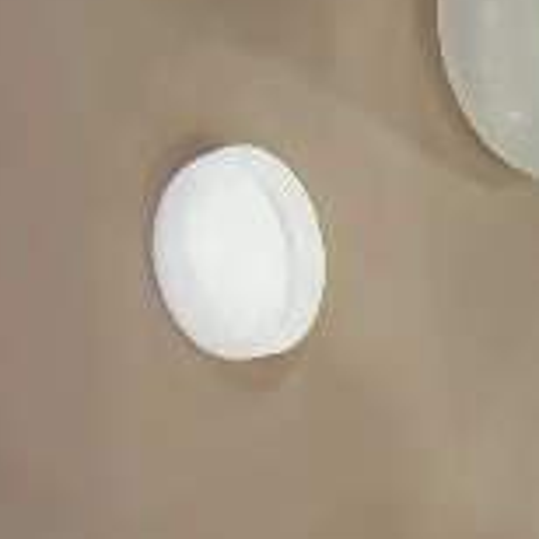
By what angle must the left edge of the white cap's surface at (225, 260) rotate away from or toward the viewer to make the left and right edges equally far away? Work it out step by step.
Normal (right, down, forward): [0.63, -0.06, -0.77]
Result: turn it 37 degrees away from the viewer
